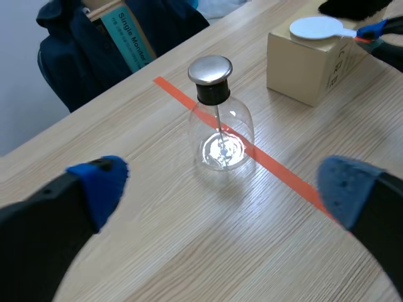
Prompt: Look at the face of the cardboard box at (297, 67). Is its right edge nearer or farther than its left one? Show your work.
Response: Normal (right, down, forward): [-0.69, 0.64, -0.33]
Result: Nearer.

